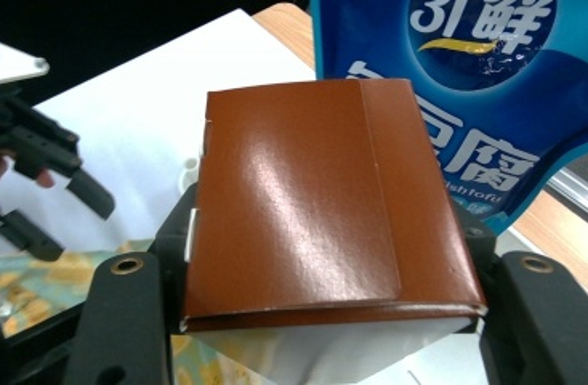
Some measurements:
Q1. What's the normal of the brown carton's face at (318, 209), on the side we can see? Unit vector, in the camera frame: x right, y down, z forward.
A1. [-0.03, -0.53, -0.85]

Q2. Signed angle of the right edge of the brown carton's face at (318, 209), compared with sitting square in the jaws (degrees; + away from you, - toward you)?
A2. -2

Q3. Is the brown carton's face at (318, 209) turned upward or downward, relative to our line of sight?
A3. up

